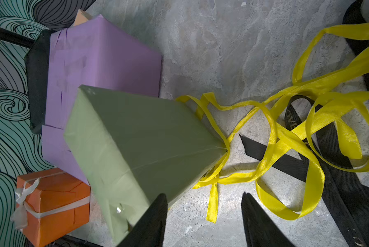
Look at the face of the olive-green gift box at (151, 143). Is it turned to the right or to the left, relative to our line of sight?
right
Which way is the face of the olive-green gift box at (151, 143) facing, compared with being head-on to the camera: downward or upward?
up
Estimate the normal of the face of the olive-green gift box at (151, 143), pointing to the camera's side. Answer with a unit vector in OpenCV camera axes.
[0.55, -0.69, -0.47]
